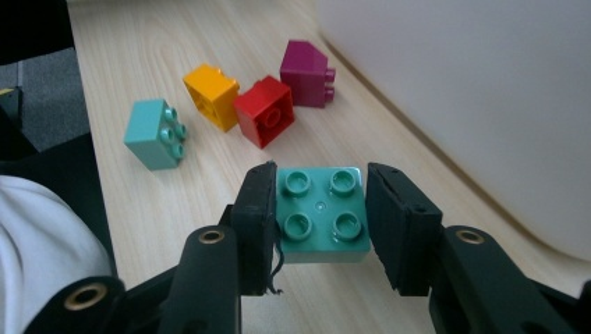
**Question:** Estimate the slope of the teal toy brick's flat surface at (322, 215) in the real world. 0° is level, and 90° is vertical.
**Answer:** 5 deg

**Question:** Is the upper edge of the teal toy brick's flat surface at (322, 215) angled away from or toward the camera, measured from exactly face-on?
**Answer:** Away from the camera

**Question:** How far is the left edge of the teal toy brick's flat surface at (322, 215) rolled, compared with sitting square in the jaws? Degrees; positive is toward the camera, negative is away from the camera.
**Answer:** 0

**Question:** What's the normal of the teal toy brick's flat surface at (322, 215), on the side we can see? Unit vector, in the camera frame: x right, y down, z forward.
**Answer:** (0.02, -0.50, -0.87)

